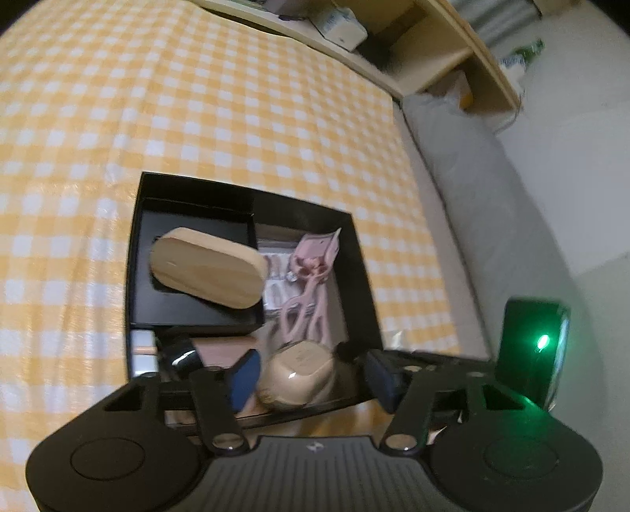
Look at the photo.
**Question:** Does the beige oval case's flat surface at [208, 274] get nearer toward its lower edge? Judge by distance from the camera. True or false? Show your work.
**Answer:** Normal (right, down, forward): [0.06, 0.34, -0.94]
Result: False.

